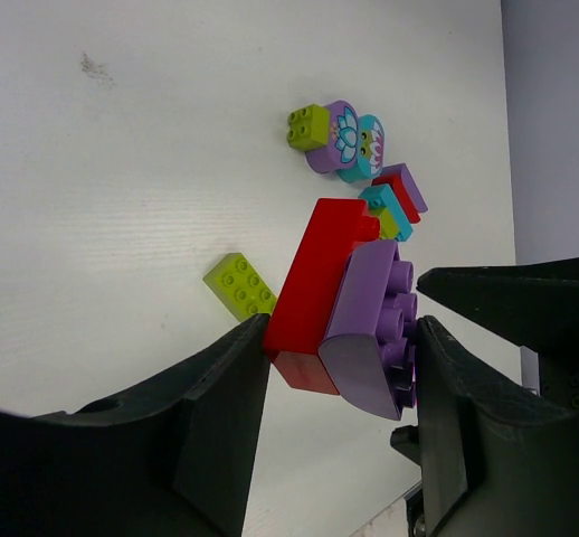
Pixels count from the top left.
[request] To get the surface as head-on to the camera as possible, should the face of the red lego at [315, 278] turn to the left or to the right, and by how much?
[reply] turn it right by 19 degrees
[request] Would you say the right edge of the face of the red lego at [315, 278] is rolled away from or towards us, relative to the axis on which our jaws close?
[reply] towards
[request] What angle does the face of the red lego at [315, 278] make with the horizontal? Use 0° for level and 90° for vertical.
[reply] 67 degrees
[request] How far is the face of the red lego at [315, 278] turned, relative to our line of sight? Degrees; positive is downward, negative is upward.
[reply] -39
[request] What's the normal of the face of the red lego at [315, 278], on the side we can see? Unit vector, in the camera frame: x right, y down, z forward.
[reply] [-0.30, -0.62, -0.72]
